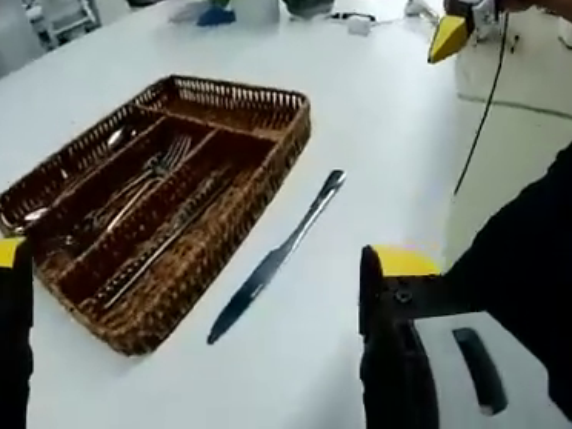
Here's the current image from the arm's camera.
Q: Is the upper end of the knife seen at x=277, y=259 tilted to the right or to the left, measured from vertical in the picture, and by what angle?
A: 39° right.
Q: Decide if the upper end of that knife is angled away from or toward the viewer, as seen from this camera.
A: Away.
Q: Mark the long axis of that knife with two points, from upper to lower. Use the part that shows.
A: x=341, y=170 and x=203, y=339
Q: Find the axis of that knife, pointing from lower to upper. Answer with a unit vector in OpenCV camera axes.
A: x=0.53, y=-0.67, z=0.52
